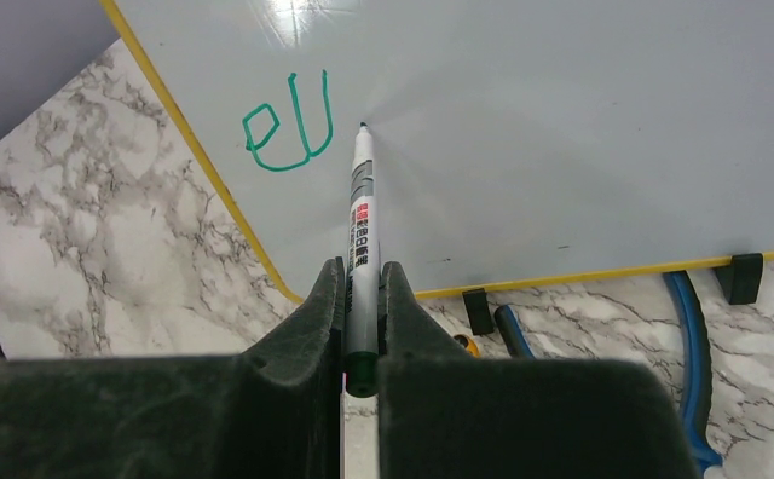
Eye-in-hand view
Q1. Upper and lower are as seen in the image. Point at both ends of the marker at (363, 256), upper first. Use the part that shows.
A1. (363, 122) and (363, 397)

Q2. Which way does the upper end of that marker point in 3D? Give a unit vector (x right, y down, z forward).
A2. [-0.04, -0.57, 0.82]

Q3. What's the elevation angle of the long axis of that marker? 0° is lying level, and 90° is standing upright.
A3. 29°

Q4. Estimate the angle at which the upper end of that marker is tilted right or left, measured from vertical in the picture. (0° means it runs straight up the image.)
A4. 0°

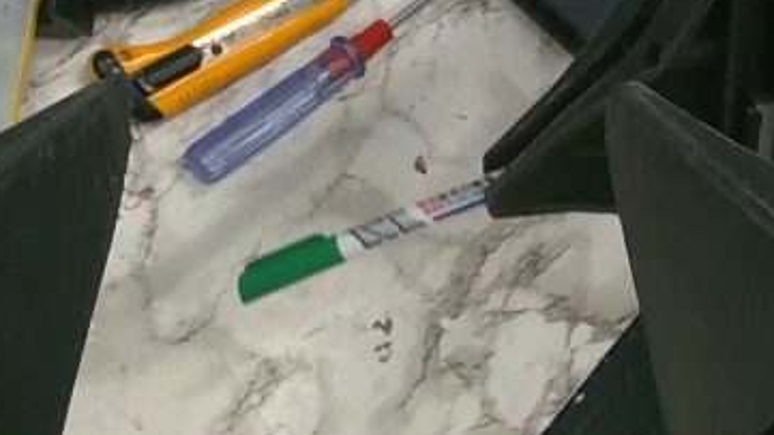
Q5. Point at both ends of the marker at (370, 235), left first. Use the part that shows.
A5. (236, 286) and (498, 185)

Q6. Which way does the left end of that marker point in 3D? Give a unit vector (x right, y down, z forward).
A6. [-0.92, 0.35, 0.20]

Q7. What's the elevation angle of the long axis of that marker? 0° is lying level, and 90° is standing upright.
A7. 38°

